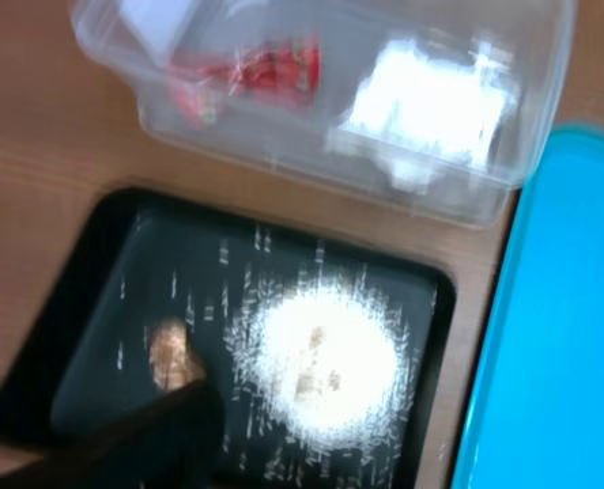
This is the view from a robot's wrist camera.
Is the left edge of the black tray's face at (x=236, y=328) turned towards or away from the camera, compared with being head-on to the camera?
away from the camera
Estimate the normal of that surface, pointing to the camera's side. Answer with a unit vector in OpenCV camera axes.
[-0.14, -0.26, -0.95]
